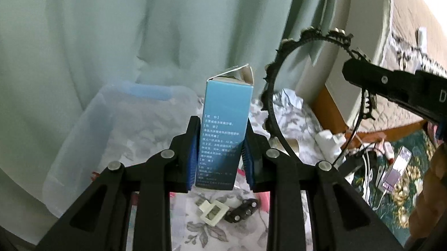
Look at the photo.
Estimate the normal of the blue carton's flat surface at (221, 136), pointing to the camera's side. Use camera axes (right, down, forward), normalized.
x=0.02, y=0.33, z=-0.95
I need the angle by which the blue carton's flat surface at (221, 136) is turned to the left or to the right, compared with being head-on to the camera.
Right by 1 degree.
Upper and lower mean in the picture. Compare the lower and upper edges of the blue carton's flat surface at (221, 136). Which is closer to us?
Upper.
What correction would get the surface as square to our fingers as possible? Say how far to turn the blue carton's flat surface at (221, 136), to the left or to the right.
Turn it right by 1 degree.
